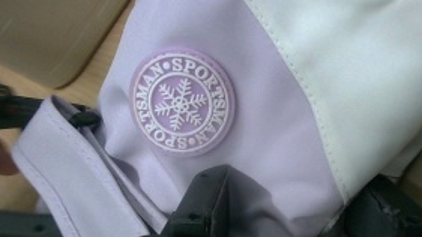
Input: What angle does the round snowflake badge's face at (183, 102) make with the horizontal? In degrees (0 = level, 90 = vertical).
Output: 35 degrees.
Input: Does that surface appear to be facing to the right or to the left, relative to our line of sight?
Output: Left.
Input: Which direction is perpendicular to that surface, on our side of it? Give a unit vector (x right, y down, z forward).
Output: x=-0.31, y=0.01, z=-0.95
